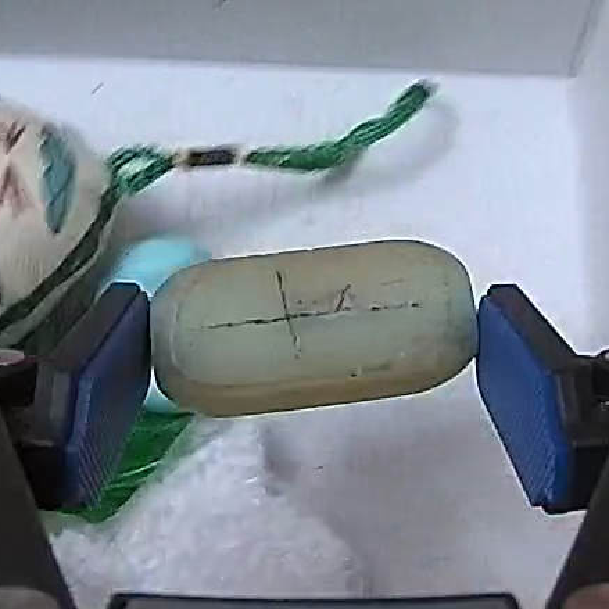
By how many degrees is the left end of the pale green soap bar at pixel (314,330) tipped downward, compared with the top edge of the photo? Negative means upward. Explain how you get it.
Ends: left (152,350); right (475,306)
Result: 8
